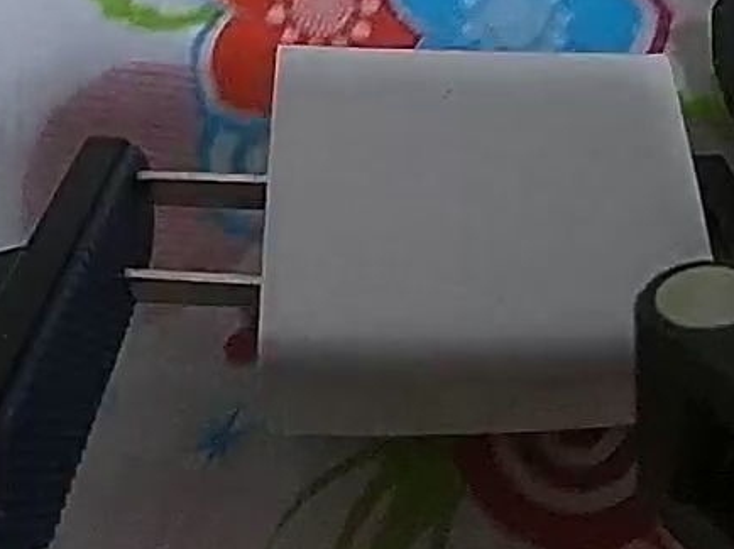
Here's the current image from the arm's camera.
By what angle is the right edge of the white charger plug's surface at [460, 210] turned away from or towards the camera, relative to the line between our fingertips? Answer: Away from the camera by 1 degree.
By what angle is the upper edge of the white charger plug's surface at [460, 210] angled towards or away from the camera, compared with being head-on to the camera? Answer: Away from the camera by 23 degrees.
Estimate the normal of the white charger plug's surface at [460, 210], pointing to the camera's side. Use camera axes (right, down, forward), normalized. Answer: x=0.01, y=-0.33, z=-0.94
